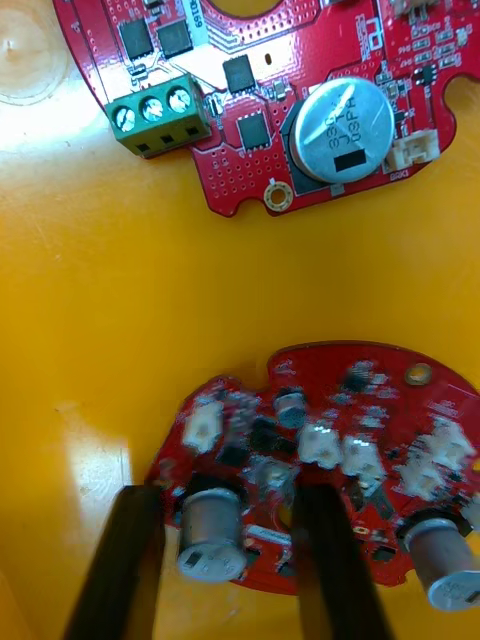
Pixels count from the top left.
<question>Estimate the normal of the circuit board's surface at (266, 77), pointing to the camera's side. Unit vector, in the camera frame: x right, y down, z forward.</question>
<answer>(-0.03, 0.34, -0.94)</answer>
